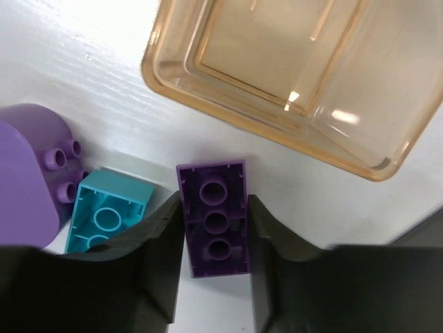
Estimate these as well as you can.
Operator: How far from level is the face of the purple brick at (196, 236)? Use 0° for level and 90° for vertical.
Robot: 7 degrees
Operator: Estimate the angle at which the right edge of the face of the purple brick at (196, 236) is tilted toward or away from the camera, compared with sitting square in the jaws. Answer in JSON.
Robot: {"direction": "away", "degrees": 3}
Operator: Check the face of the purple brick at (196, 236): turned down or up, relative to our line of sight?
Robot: down
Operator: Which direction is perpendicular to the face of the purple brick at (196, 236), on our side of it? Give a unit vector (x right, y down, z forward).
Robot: (0.03, 0.23, -0.97)
